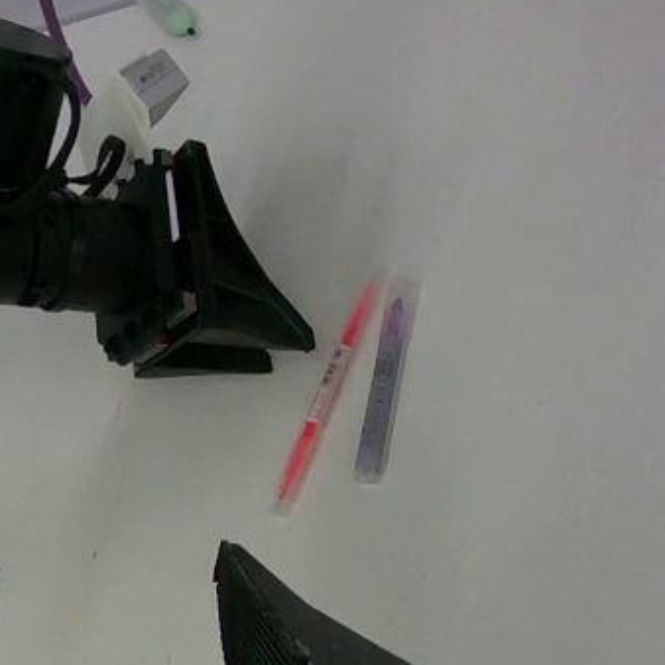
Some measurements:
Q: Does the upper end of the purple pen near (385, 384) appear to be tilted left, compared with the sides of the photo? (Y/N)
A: N
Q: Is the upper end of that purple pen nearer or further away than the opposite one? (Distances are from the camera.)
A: Further away.
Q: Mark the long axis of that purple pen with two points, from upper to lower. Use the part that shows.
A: (403, 281) and (367, 483)
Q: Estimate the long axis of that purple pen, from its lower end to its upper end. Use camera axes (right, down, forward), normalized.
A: x=0.16, y=-0.86, z=0.49
